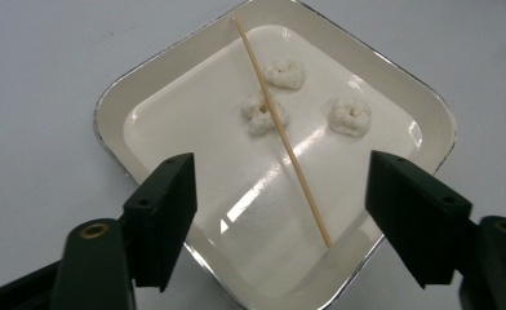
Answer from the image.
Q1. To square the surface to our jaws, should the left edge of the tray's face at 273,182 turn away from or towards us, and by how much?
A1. turn it away from us by 2°

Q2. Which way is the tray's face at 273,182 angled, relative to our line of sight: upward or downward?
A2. upward

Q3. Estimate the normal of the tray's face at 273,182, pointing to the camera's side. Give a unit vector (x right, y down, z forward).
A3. (0.03, -0.43, -0.90)

